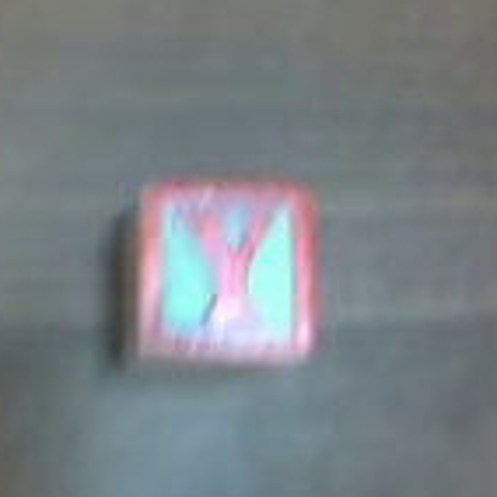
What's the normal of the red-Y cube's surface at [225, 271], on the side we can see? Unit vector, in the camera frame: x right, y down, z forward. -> [0.12, -0.12, -0.98]
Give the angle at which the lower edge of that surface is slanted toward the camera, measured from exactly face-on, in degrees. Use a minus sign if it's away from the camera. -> 6
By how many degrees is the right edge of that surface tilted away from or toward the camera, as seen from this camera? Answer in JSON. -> {"direction": "away", "degrees": 6}
